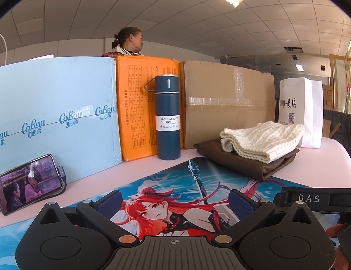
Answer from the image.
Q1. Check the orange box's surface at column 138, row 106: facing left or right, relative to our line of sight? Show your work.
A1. Normal (right, down, forward): x=0.60, y=0.13, z=-0.79
Result: right

